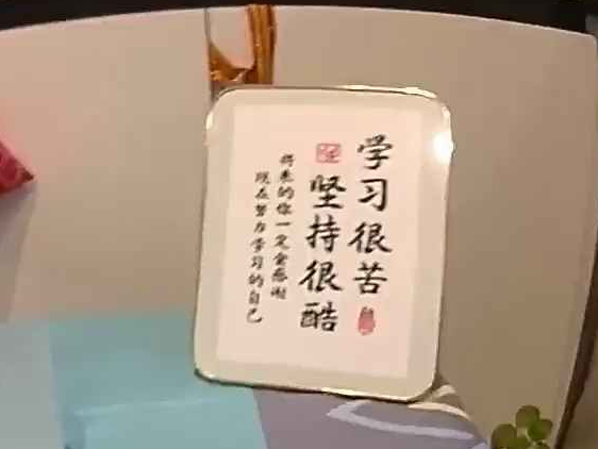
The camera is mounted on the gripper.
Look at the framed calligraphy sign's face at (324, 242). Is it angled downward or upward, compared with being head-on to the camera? up
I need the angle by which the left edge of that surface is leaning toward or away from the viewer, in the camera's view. away by 6 deg
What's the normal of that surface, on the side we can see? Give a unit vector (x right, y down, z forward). (-0.14, -0.18, -0.97)
